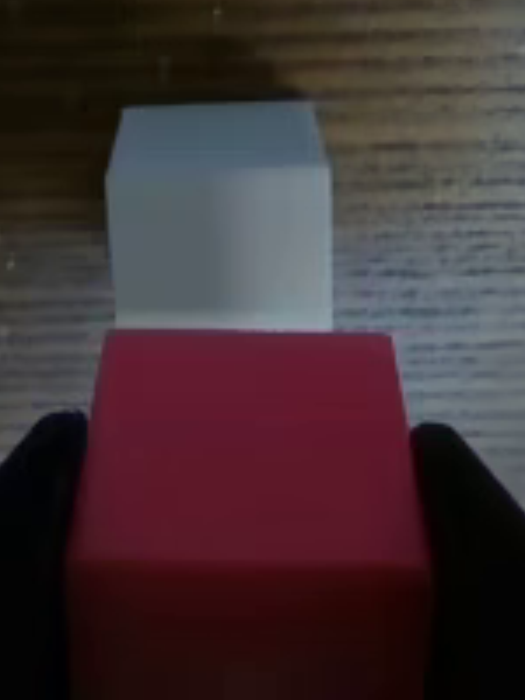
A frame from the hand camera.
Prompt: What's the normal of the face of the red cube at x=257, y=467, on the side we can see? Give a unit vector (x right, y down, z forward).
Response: (0.03, -0.74, -0.67)

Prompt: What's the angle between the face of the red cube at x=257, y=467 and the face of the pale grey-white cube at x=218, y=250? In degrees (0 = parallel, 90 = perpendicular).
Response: 69 deg

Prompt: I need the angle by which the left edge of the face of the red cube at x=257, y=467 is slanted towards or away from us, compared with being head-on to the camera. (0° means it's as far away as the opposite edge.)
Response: towards by 2 deg

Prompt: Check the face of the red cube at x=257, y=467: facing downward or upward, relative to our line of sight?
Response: up

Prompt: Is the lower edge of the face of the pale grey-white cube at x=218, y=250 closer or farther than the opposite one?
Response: farther

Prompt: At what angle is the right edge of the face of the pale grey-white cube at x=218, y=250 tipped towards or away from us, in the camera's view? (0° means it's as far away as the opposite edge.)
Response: away by 1 deg

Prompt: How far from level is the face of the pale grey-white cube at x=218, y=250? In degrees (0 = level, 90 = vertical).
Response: 8 deg

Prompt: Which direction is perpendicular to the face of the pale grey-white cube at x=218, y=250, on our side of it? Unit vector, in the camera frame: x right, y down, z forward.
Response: (0.06, 0.36, -0.93)

